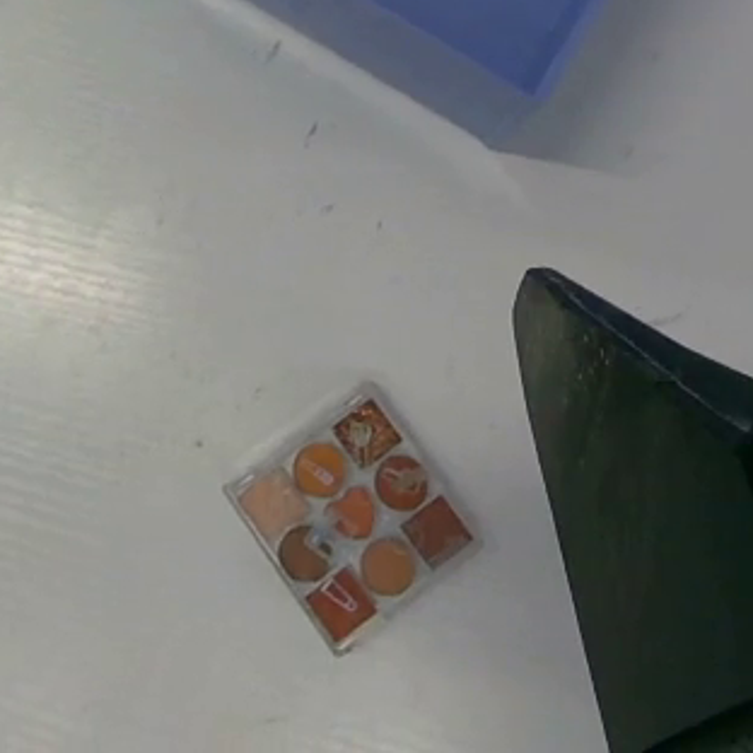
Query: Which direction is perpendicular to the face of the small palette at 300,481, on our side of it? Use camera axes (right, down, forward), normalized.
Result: x=0.06, y=0.04, z=-1.00
